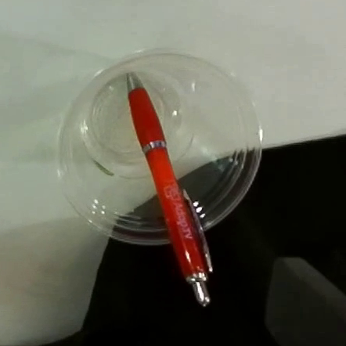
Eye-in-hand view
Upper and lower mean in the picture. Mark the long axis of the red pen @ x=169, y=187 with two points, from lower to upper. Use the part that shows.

x=210, y=304 and x=128, y=73

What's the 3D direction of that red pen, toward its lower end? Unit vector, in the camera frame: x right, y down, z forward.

(0.30, 0.84, -0.45)

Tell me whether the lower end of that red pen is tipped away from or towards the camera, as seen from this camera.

towards the camera

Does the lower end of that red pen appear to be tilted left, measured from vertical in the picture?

no

